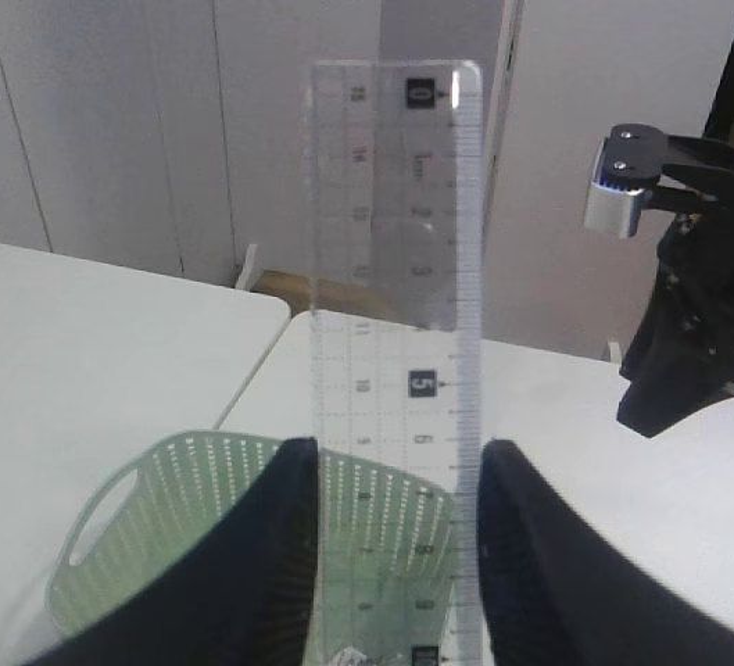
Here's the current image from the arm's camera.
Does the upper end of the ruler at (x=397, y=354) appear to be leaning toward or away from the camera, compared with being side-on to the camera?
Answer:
toward the camera
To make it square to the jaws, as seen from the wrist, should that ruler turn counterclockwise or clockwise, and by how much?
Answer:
turn it 2° clockwise
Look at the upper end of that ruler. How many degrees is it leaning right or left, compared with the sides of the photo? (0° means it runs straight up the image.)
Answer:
1° left
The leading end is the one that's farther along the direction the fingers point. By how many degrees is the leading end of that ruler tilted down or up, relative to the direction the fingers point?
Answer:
73° up
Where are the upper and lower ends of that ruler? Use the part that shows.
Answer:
(x=392, y=62) and (x=403, y=665)
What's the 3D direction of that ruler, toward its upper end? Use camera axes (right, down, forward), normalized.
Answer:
[-0.02, -0.99, -0.11]
